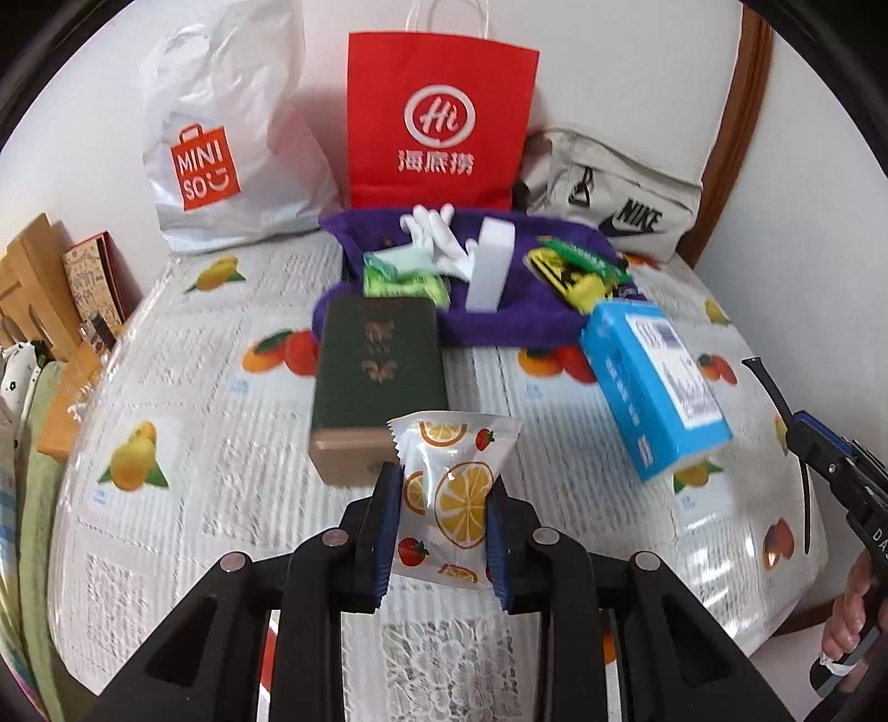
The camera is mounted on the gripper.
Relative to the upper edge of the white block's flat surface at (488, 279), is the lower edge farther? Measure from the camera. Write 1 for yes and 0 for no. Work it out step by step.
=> Normal (right, down, forward): x=-0.19, y=0.72, z=-0.67
Result: 1
